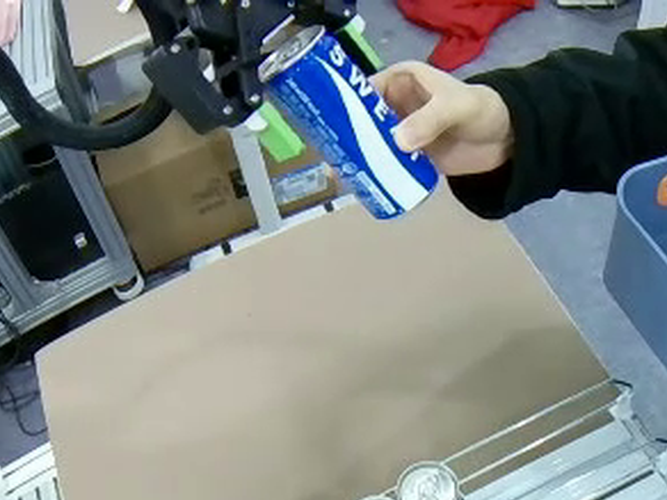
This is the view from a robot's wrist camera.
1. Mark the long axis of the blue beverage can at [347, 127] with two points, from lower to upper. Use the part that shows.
[410, 211] and [285, 44]
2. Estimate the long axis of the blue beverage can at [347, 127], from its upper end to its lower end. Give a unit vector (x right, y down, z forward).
[0.59, 0.71, 0.38]
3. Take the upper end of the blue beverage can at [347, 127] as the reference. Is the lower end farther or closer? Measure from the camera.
farther
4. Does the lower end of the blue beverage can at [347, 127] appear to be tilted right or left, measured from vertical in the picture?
right
